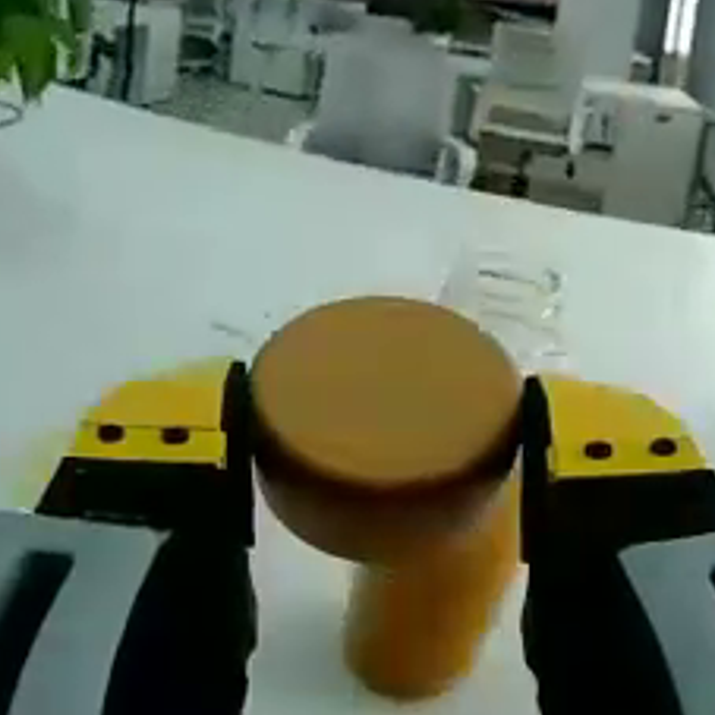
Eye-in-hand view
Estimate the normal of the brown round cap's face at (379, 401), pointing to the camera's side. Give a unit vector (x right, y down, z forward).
(0.02, -0.66, -0.75)
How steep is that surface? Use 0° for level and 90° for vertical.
18 degrees.
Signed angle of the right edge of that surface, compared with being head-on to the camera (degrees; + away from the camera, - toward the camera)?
3
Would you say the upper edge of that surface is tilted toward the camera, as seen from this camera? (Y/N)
N
